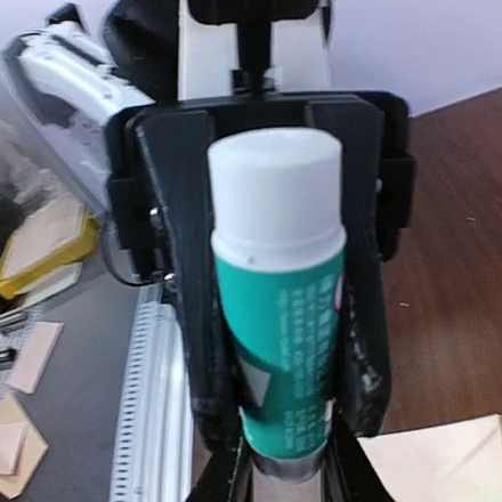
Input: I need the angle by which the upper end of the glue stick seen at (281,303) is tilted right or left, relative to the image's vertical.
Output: Left by 4 deg.
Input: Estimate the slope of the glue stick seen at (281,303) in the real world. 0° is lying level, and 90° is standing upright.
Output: 61 deg.
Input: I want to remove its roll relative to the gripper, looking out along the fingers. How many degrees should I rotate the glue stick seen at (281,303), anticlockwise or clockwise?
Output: Turn it clockwise by 2 deg.
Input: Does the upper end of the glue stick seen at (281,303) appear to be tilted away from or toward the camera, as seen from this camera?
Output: Toward the camera.
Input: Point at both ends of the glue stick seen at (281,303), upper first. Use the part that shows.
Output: (270,128) and (292,478)
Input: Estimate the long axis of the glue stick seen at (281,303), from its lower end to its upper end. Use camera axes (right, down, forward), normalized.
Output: [-0.08, -0.89, -0.44]
